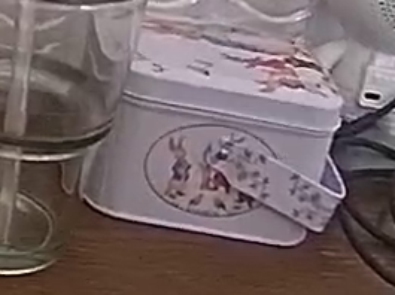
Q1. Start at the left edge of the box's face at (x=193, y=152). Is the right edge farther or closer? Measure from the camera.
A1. Farther

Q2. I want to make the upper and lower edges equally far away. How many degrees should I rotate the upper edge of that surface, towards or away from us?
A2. Turn it 24° away from us

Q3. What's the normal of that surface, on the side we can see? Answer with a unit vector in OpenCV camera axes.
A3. [0.17, 0.40, -0.90]

